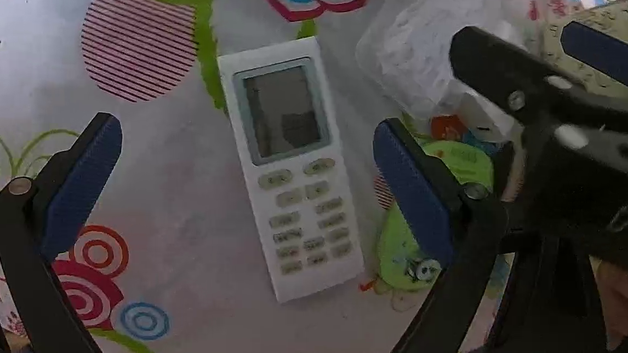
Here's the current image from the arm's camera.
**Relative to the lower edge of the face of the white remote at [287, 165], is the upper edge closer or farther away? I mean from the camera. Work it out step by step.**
Normal (right, down, forward): x=0.31, y=0.21, z=-0.93
Result: Closer

